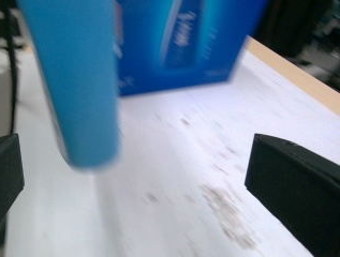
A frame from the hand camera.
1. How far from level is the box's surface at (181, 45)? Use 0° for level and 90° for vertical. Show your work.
Normal (right, down, forward): [0.37, 0.70, -0.61]
Up: [0.17, -0.71, -0.69]
Result: 89 degrees
